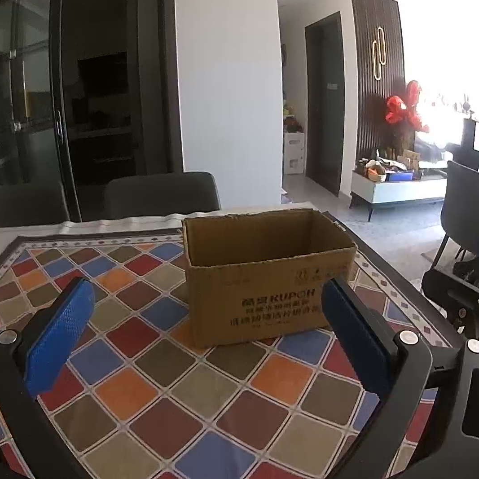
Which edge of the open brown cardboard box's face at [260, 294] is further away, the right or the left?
right
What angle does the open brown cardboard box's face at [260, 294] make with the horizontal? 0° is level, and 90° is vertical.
90°
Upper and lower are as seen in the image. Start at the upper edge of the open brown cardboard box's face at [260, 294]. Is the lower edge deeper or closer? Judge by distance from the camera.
deeper
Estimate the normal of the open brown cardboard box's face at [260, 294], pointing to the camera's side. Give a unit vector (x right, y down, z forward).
(0.19, 0.48, -0.86)
